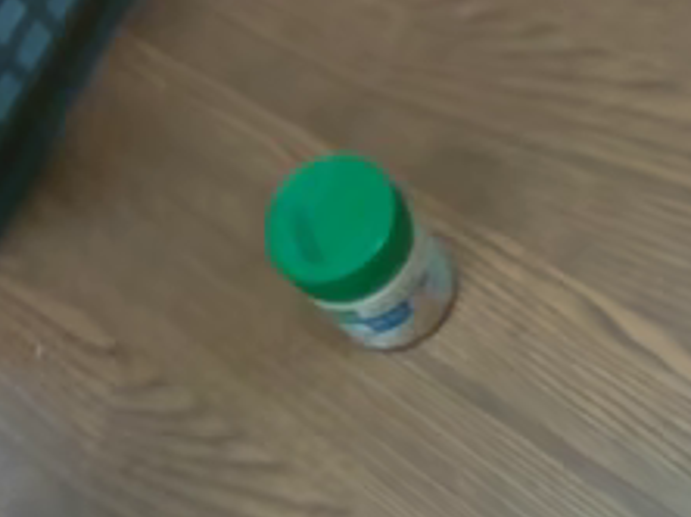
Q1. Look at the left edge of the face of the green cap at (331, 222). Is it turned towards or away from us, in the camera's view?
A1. away

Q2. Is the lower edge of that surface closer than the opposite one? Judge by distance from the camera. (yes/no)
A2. yes

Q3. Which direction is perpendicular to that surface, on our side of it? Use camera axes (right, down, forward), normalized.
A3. (-0.42, -0.43, -0.80)

